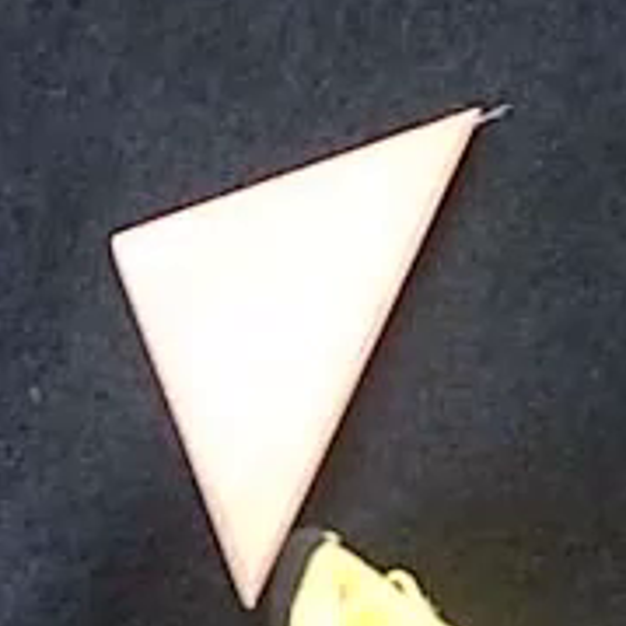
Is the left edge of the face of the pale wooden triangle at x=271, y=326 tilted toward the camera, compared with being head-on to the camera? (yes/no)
yes
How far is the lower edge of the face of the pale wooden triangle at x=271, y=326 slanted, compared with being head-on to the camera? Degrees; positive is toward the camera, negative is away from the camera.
4
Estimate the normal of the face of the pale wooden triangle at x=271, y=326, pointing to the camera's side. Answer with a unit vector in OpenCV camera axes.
(0.17, -0.08, -0.98)
